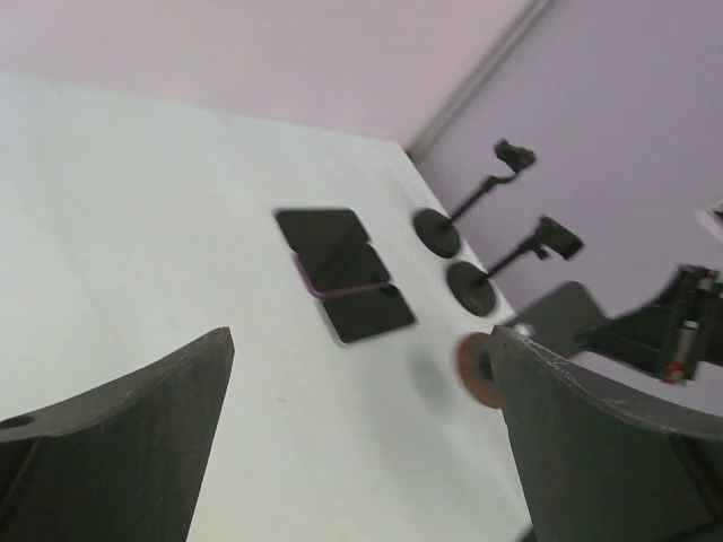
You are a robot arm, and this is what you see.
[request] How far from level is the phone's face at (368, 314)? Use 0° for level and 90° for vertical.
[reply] 1 deg
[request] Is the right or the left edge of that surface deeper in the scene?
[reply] the right edge
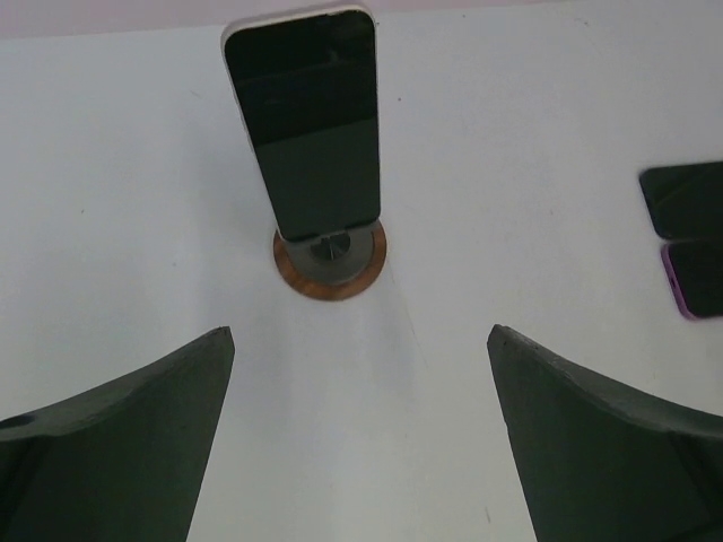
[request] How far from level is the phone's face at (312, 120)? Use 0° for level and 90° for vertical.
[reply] 69 deg
